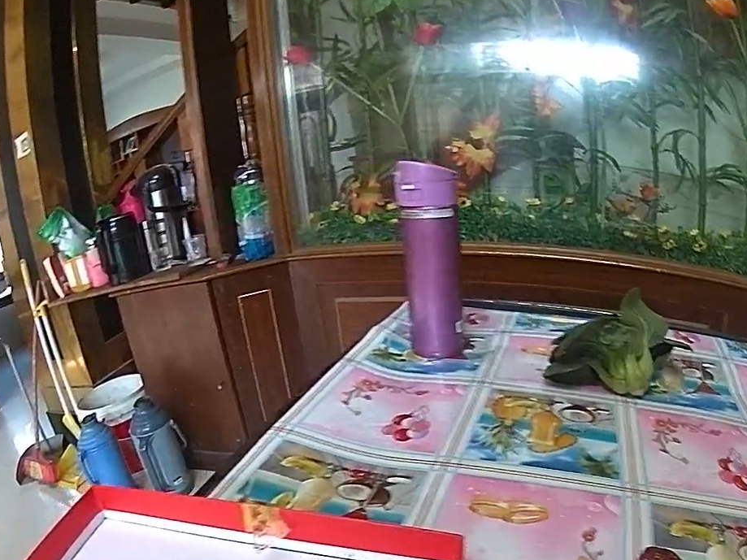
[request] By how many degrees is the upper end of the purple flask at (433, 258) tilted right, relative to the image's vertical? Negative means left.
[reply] -4
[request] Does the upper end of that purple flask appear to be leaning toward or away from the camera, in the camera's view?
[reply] toward
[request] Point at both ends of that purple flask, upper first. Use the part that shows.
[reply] (425, 158) and (439, 359)
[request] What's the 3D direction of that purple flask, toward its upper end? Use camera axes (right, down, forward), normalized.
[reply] x=-0.11, y=-0.97, z=-0.23
